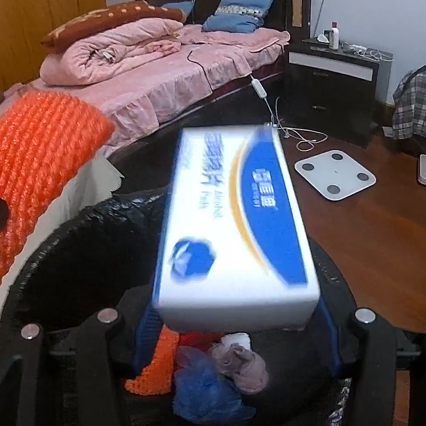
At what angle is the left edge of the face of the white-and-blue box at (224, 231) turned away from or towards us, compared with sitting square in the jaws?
1° away from us

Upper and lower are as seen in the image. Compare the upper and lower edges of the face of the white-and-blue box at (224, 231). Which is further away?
the upper edge

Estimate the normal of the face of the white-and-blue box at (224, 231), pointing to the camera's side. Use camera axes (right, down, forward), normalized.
[-0.09, -0.62, -0.78]

